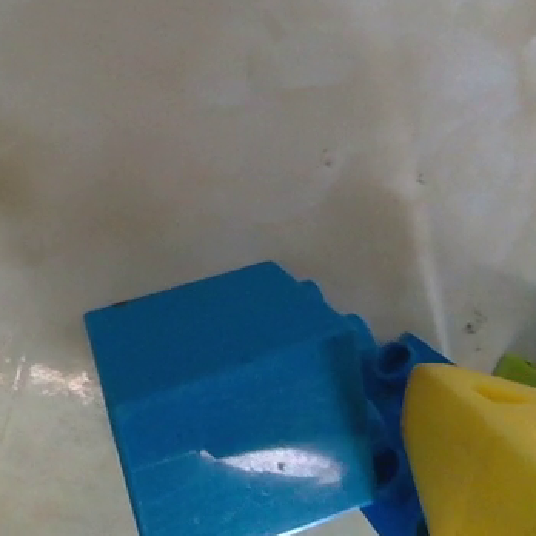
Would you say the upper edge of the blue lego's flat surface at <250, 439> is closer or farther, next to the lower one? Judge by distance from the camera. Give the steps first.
Normal (right, down, forward): (0.38, 0.24, -0.89)
Result: closer
